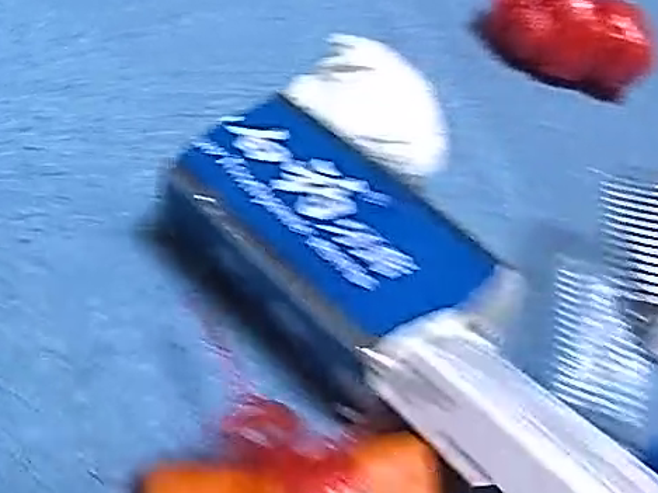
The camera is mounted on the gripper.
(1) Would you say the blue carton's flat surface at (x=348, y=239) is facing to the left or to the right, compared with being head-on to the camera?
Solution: right
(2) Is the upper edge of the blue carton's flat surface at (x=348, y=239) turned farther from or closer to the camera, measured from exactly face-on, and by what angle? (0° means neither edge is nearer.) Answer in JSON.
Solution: {"direction": "farther", "degrees": 44}
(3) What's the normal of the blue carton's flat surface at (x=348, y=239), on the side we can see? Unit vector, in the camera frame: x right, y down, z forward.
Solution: x=0.22, y=-0.67, z=-0.71
